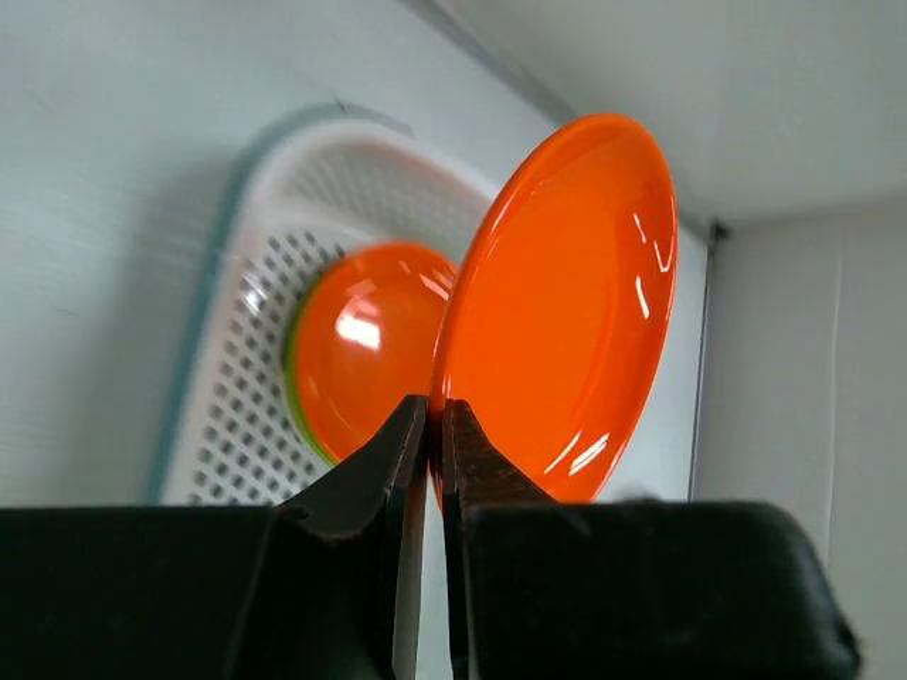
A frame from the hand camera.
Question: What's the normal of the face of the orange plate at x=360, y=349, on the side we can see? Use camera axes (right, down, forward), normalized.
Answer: (0.64, -0.02, -0.76)

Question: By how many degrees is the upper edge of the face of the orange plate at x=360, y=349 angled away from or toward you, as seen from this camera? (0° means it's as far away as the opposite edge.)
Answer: 1 deg away

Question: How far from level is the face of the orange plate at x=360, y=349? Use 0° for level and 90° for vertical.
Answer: 3 deg

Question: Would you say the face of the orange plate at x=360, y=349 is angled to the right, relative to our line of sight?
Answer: yes

